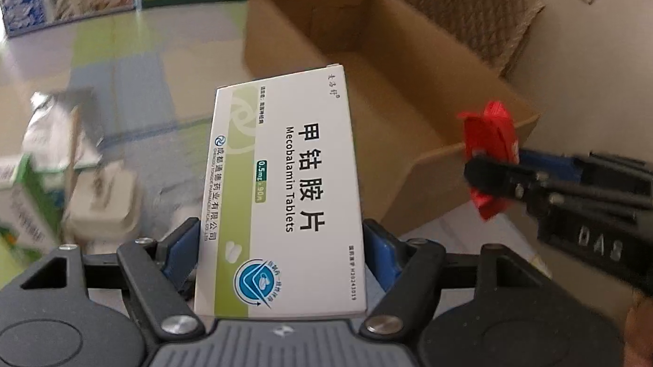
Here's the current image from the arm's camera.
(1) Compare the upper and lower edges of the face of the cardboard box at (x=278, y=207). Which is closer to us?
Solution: lower
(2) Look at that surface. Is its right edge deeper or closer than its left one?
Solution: closer
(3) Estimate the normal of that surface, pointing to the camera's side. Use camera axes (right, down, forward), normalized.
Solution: x=-0.18, y=-0.41, z=-0.90
